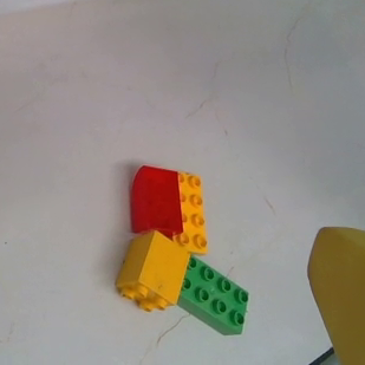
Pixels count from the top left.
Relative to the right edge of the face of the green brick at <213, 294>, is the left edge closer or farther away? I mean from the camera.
Closer
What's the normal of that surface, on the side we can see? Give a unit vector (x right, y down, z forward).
[0.59, -0.25, -0.76]
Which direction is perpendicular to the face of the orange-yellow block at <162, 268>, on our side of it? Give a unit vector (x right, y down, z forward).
[0.57, -0.29, -0.77]
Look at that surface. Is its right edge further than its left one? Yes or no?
Yes
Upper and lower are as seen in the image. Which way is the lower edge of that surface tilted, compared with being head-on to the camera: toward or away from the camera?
Toward
